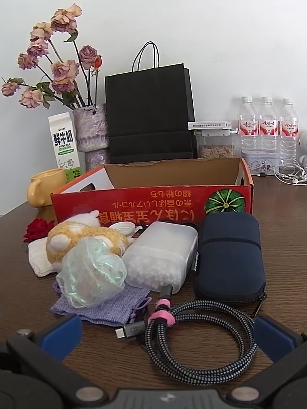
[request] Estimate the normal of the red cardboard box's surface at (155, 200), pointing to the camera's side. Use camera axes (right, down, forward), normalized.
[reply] (-0.23, 0.37, -0.90)
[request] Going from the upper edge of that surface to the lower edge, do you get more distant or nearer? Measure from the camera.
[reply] More distant
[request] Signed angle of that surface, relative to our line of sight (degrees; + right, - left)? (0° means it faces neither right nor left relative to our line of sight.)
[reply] -14
